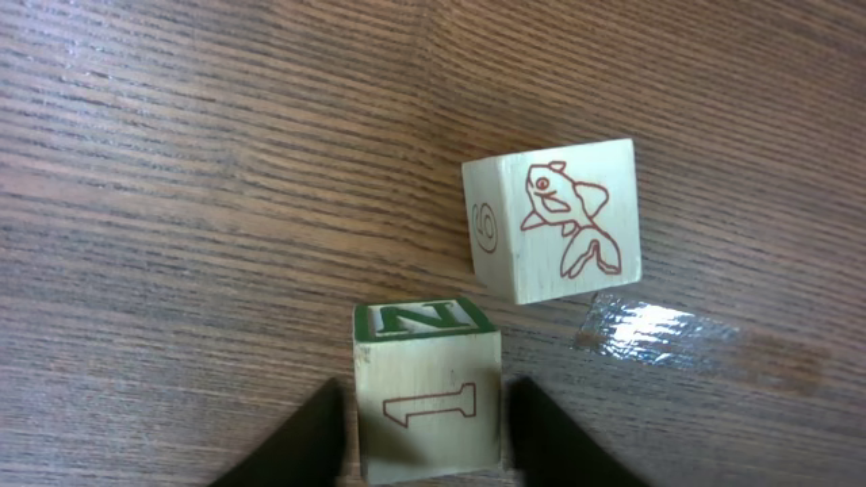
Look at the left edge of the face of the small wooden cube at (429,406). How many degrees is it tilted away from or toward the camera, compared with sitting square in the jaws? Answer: 9° toward.
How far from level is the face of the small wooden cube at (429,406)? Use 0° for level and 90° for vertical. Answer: 4°.
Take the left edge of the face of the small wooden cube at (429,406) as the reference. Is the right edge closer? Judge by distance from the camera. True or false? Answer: False.
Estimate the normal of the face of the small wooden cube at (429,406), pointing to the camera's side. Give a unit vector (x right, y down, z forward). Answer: [0.15, 0.04, -0.99]
